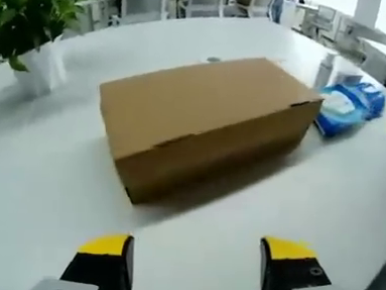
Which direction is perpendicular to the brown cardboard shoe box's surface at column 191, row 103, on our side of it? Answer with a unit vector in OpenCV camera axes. x=0.02, y=-0.69, z=-0.72
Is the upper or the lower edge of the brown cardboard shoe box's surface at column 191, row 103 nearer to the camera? Lower.
